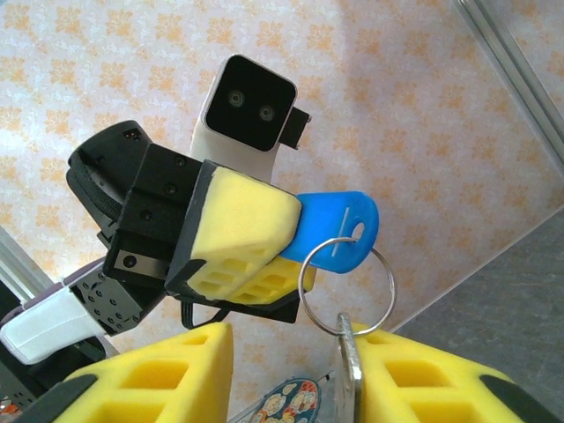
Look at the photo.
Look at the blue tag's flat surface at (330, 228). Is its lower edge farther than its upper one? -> no
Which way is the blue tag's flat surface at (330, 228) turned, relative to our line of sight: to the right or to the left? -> left
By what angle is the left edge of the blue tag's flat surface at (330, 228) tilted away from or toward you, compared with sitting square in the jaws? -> away by 54°
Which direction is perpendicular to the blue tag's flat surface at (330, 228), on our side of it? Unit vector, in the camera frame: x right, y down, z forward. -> x=-0.82, y=-0.33, z=-0.47
